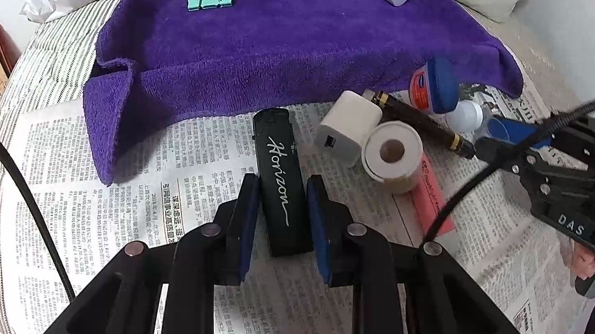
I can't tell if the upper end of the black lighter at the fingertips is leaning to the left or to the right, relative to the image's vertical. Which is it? left
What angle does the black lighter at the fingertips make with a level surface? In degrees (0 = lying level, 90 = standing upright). 0 degrees
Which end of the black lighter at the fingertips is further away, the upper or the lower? upper
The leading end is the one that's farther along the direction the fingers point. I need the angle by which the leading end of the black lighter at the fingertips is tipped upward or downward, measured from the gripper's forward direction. 41 degrees up
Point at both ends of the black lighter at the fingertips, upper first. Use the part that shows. (269, 108) and (294, 254)
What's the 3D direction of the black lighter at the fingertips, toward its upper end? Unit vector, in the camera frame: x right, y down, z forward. [-0.19, -0.91, 0.37]
